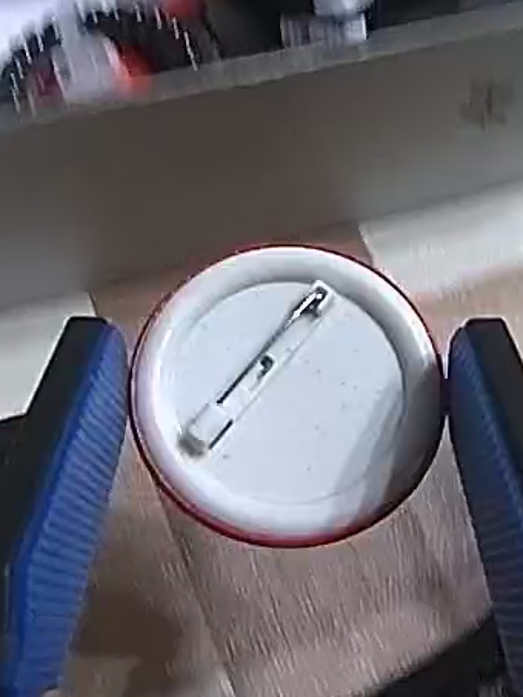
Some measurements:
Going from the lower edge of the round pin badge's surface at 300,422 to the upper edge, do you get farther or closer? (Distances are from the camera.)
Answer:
farther
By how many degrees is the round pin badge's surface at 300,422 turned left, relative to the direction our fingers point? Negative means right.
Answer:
0
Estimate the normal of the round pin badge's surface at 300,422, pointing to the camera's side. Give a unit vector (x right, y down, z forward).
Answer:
[-0.01, -0.27, -0.96]
